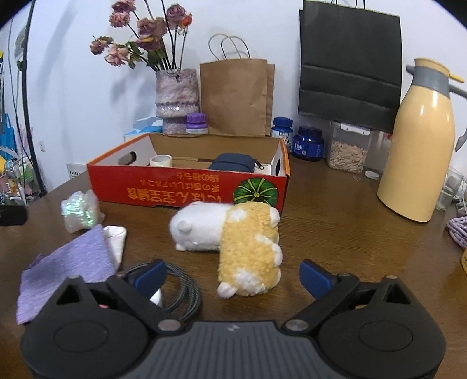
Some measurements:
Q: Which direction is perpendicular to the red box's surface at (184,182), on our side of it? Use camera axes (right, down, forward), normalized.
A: (-0.16, 0.48, -0.86)
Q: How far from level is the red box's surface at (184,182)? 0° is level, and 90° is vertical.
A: 88°
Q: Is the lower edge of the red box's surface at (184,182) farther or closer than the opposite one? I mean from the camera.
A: farther
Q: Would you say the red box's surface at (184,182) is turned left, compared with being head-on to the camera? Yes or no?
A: yes
